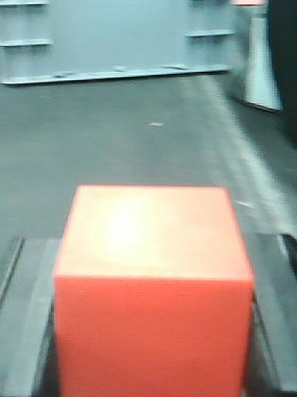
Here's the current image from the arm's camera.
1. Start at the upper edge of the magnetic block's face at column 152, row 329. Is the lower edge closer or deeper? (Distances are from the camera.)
Deeper
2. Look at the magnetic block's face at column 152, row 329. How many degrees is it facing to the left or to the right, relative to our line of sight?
To the right by 2 degrees
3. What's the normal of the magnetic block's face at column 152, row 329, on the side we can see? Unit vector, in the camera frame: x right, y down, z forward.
x=0.02, y=0.45, z=-0.89
